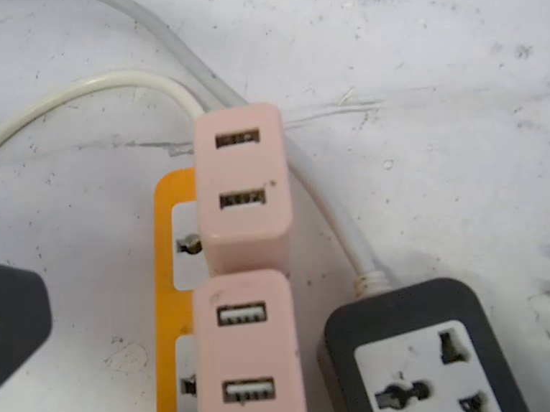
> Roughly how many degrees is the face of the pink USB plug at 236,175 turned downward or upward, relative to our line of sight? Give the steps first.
Normal (right, down, forward): (-0.03, -0.46, -0.89)
Result: 30 deg upward.
